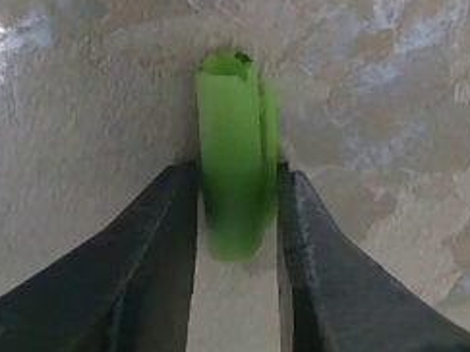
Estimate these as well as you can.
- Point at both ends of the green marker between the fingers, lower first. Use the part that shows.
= column 241, row 260 and column 234, row 52
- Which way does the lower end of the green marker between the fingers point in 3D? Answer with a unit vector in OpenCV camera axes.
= [0.03, 0.84, 0.55]
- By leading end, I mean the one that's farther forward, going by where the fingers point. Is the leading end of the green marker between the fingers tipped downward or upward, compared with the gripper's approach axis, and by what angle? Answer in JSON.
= {"direction": "up", "degrees": 66}
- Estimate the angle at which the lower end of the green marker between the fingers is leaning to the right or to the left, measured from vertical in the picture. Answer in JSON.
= {"direction": "right", "degrees": 2}
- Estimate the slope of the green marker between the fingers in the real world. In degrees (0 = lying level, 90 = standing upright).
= 4 deg
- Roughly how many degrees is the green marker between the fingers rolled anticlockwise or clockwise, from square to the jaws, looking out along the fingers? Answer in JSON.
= {"direction": "anticlockwise", "degrees": 1}
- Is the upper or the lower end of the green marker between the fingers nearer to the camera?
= upper
